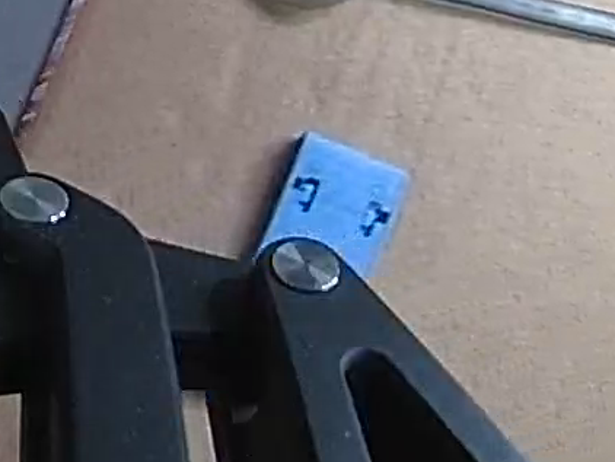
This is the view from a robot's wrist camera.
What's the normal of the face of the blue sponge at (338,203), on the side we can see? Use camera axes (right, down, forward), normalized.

[0.35, -0.05, -0.94]

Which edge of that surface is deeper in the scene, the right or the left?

The right edge

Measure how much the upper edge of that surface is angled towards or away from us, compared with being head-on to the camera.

Away from us by 5°

